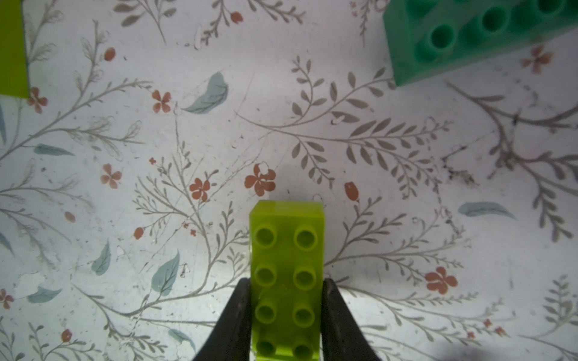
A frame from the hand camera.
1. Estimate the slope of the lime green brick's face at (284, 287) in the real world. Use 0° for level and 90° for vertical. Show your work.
Normal (right, down, forward): x=-0.06, y=0.12, z=-0.99
Up: x=-0.12, y=0.15, z=-0.98
Result: 4°
